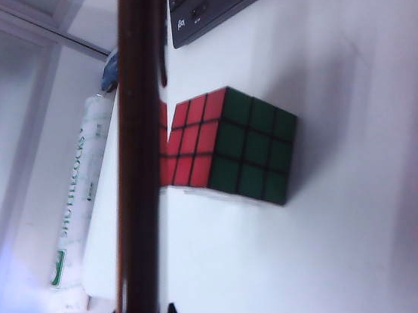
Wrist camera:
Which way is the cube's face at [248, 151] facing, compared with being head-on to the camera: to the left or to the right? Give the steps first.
Normal (right, down, forward): [0.59, -0.03, -0.81]
Result: right
